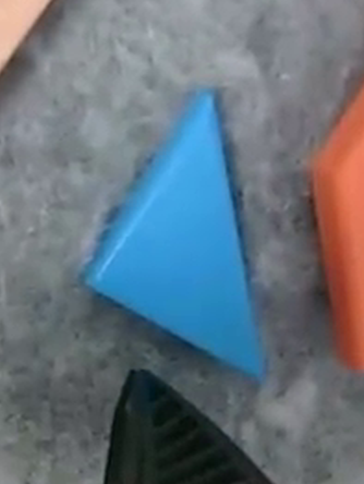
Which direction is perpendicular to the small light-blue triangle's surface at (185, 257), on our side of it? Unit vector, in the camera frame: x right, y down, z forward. (0.25, 0.24, -0.94)
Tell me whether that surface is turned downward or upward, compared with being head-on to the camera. down
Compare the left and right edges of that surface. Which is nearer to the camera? left
